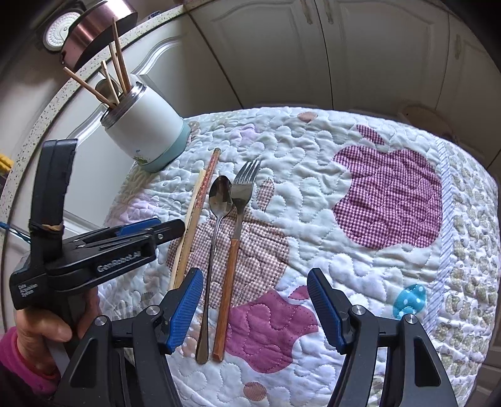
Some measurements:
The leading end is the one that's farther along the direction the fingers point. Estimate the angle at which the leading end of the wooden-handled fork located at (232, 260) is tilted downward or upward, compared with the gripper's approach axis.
Upward by 58 deg.
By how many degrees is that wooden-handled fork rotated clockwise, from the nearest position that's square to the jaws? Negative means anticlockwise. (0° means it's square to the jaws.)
9
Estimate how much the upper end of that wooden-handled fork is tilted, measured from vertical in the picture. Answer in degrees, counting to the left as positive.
-9
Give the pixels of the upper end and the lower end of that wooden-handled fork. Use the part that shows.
(248, 158) and (218, 361)
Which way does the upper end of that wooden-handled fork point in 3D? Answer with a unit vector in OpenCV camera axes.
x=0.13, y=-0.91, z=0.38
